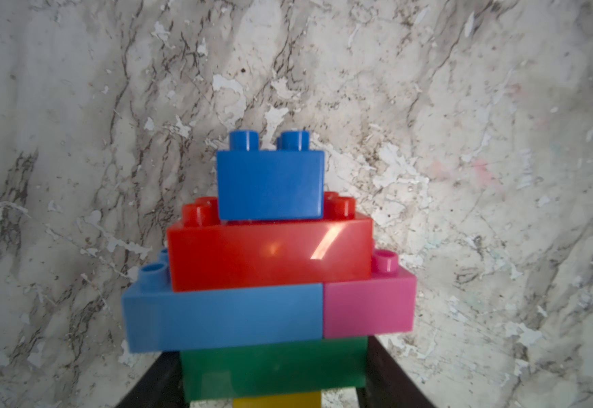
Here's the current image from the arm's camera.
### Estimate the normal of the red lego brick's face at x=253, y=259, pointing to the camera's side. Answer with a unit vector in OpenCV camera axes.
x=0.16, y=0.10, z=-0.98

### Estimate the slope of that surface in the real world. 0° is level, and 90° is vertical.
5 degrees.

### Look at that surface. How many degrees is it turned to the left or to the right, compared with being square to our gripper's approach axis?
3 degrees right.

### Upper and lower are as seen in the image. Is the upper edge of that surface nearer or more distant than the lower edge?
Nearer.

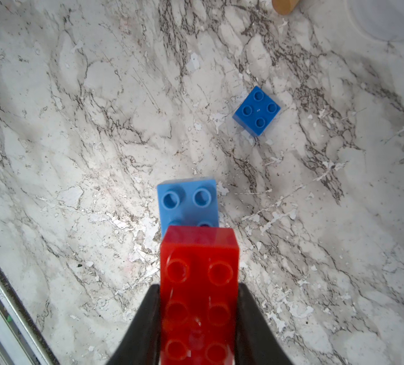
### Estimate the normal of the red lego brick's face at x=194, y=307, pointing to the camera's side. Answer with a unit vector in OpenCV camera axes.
x=0.03, y=0.03, z=-1.00

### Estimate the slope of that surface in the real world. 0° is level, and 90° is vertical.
5 degrees.

